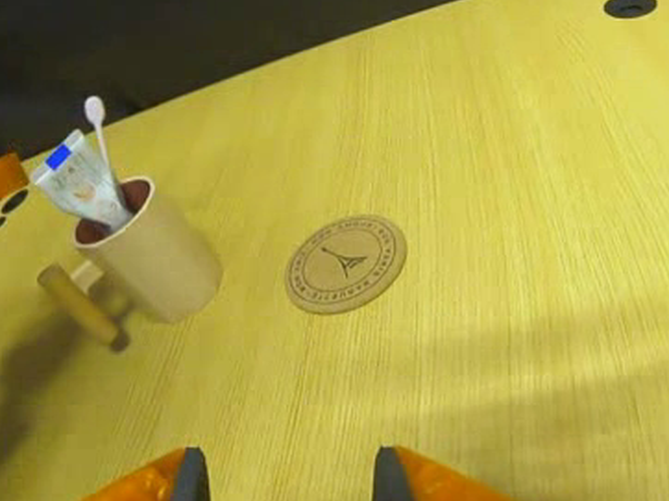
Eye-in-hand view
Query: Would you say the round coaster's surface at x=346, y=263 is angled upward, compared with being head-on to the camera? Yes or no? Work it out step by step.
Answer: Normal (right, down, forward): x=-0.43, y=-0.64, z=-0.64
Result: Yes.
